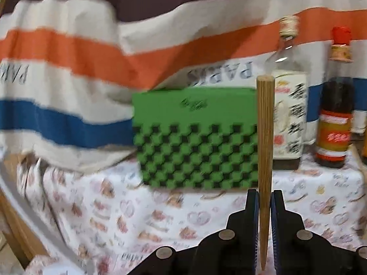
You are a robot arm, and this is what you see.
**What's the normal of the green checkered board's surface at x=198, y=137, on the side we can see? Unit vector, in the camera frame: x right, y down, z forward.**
(-0.21, 0.29, -0.93)

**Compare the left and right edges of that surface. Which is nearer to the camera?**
the right edge

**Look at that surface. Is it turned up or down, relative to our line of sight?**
down

